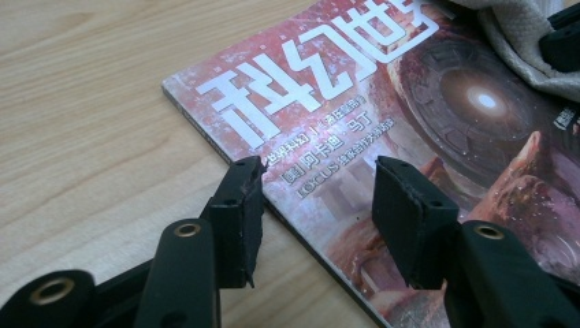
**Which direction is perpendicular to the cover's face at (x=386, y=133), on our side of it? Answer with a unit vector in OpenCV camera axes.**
[0.12, -0.50, -0.86]

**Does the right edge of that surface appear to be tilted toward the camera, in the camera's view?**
no

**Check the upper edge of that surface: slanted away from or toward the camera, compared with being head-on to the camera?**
away

